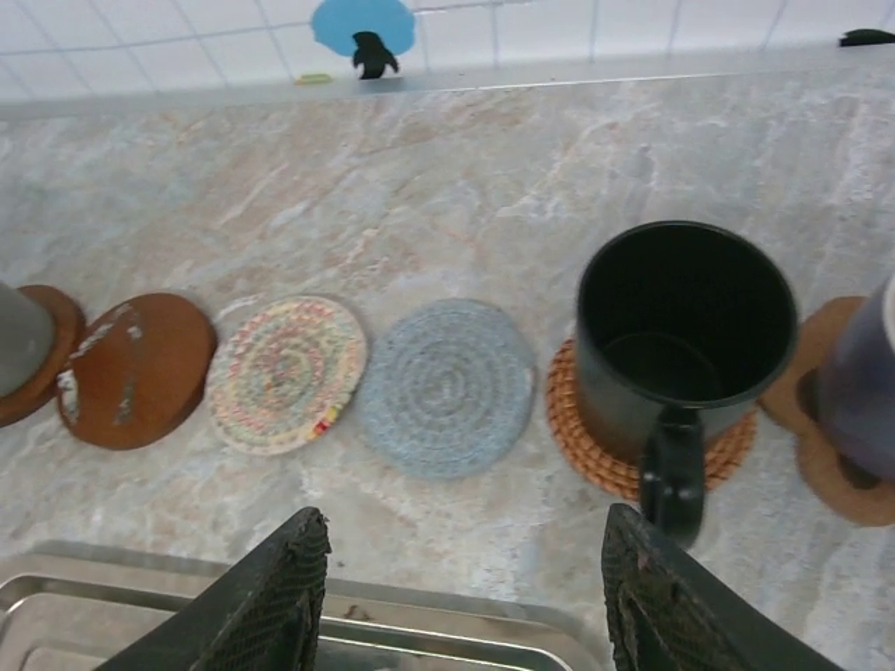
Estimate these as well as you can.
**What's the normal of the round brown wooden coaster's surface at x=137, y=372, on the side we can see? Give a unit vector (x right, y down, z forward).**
x=-0.18, y=-0.45, z=-0.87

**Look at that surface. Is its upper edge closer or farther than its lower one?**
farther

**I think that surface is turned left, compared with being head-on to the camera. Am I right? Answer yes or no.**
yes

